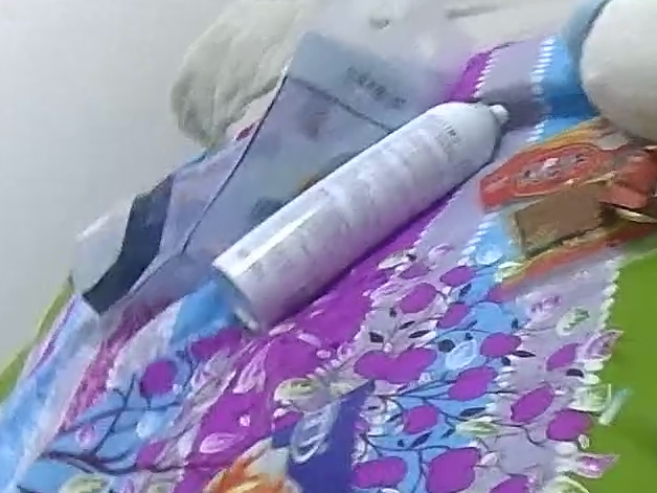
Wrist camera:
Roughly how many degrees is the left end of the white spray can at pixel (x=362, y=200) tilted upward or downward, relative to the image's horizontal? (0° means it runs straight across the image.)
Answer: 37 deg downward
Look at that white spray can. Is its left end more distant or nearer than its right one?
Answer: nearer
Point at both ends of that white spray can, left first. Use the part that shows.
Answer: (x=231, y=307) and (x=502, y=104)
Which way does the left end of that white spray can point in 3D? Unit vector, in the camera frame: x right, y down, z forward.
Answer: x=-0.74, y=0.58, z=-0.35
